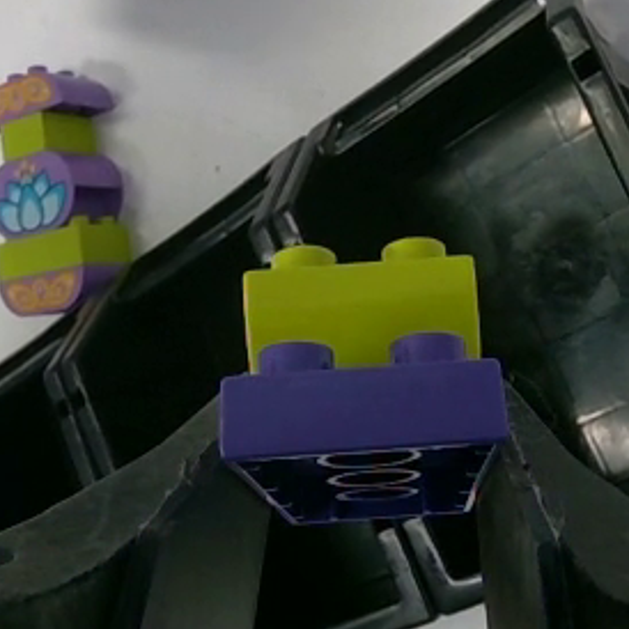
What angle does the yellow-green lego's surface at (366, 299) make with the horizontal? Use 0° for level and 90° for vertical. 37 deg.
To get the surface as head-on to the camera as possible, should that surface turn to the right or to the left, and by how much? Turn it 1 deg right.
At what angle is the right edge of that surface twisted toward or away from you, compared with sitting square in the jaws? 2 deg away.
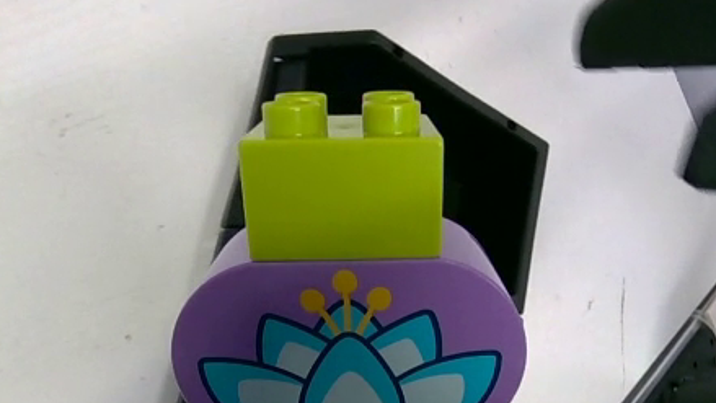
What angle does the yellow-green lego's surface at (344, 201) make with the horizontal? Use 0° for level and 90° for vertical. 42 deg.
